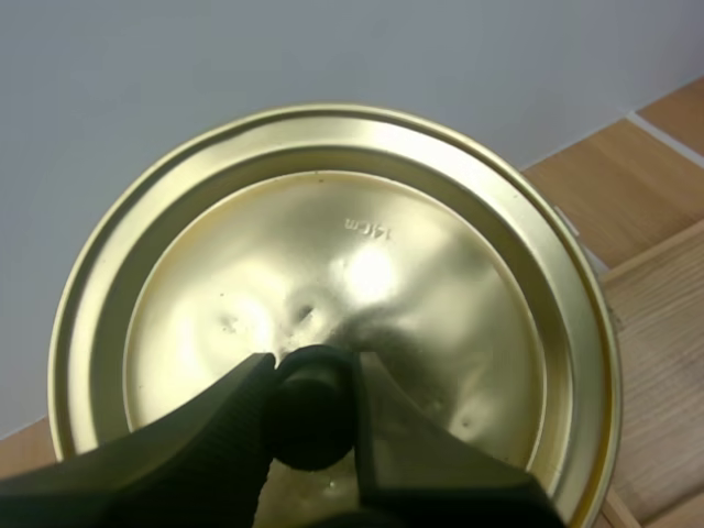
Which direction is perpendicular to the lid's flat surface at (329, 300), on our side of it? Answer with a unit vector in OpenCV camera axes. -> [-0.09, -0.05, -0.99]
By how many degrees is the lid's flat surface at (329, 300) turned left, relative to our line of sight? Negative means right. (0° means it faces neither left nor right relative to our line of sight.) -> 8
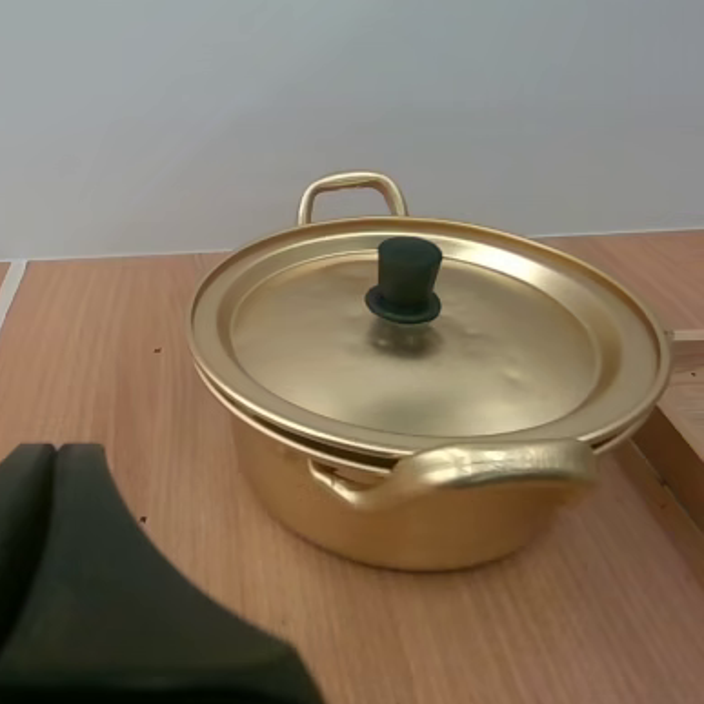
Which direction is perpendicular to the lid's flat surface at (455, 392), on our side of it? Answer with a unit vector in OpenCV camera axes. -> [0.05, -0.84, -0.53]
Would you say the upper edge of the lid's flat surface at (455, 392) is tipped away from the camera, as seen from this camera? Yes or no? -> Yes.
